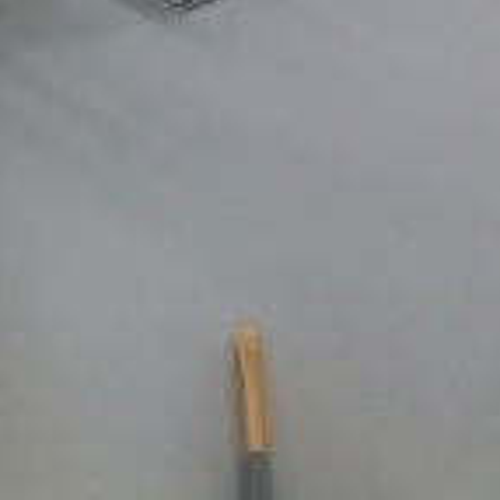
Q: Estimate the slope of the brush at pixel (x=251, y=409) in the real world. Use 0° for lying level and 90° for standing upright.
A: 3°
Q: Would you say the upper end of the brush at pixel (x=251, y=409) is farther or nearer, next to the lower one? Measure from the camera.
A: Farther
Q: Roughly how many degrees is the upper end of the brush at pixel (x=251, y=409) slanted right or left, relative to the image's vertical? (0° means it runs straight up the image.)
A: Left by 3°
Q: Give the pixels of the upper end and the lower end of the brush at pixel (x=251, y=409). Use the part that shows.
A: (x=246, y=326) and (x=256, y=498)
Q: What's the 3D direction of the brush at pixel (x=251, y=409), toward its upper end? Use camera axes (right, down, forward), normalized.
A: [-0.05, -0.75, 0.66]
